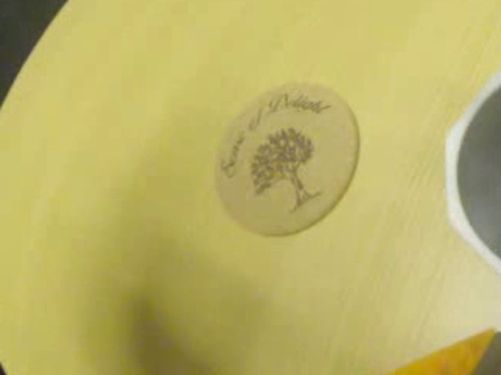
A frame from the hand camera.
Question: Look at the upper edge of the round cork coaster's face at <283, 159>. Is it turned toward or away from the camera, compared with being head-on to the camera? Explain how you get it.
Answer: Normal (right, down, forward): x=-0.57, y=-0.31, z=-0.76
Result: Away

